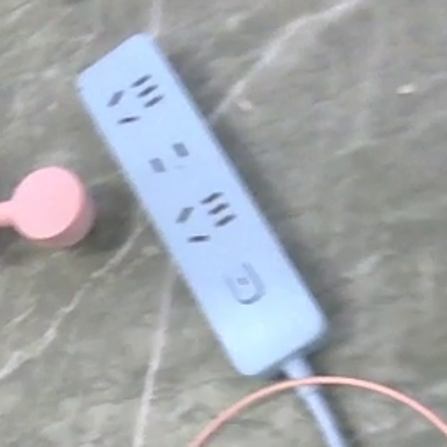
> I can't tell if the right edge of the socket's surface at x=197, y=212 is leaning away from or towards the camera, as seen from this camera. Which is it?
towards
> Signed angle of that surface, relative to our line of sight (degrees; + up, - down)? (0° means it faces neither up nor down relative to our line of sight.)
20
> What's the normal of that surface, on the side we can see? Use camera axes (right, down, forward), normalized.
[-0.26, -0.31, -0.91]
